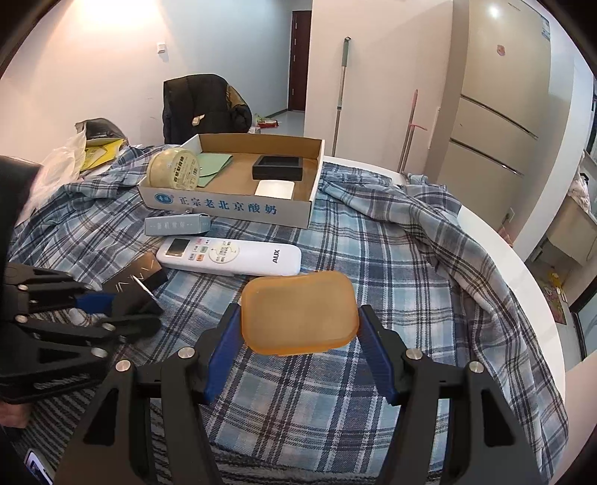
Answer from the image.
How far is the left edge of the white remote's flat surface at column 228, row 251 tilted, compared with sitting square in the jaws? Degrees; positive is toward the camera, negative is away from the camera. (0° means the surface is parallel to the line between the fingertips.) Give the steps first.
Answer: Normal (right, down, forward): x=0.05, y=-0.71, z=-0.70
Line between the fingertips: x=1.00, y=0.00, z=0.01
Result: 3
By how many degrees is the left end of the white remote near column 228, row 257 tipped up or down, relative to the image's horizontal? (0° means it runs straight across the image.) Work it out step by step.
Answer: Ends: left column 156, row 252; right column 301, row 261
Result: Up by 4°
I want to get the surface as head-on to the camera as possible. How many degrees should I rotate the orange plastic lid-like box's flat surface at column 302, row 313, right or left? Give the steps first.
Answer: Normal (right, down, forward): x=-0.03, y=-0.45, z=-0.89
Result: Turn it right by 1°
